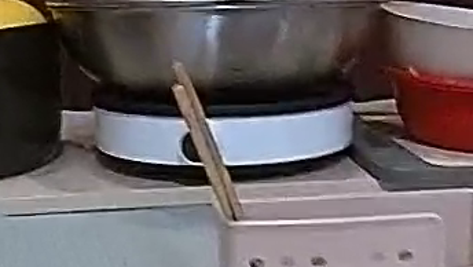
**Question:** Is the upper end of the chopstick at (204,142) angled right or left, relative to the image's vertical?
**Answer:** left

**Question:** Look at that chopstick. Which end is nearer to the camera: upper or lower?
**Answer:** upper

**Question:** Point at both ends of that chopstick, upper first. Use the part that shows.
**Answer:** (172,63) and (237,222)

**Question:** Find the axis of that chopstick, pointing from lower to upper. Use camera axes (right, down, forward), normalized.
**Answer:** (-0.35, -0.89, -0.30)

